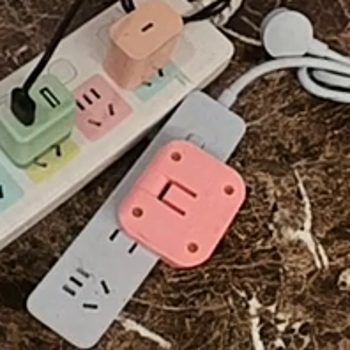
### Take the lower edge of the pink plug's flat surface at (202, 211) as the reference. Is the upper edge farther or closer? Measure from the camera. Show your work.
Normal (right, down, forward): x=0.18, y=-0.26, z=-0.95
Result: Farther.

